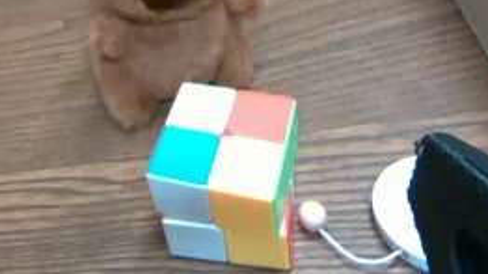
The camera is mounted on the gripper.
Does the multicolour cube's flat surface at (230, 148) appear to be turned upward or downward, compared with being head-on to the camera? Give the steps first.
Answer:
Normal (right, down, forward): [-0.06, -0.64, -0.76]
Result: Up
